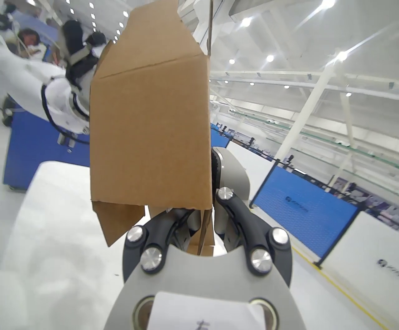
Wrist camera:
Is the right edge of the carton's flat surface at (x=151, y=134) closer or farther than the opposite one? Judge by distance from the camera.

closer

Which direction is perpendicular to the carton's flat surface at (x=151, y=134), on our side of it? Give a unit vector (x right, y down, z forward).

[-0.19, 0.08, -0.98]

